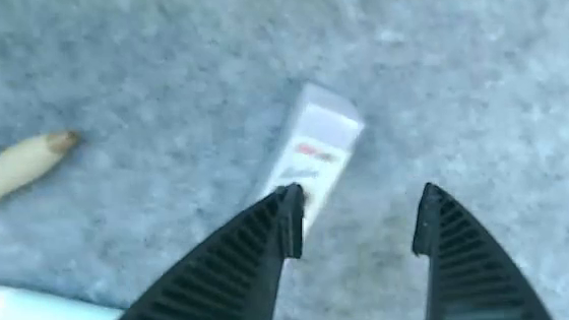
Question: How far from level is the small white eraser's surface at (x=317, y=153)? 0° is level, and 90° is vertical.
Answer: 5°

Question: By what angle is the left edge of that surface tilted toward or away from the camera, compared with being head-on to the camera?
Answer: away from the camera by 3°

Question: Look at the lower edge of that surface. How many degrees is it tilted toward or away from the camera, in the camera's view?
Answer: away from the camera by 33°

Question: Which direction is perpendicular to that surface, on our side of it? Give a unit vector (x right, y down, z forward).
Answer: [-0.10, 0.56, -0.83]

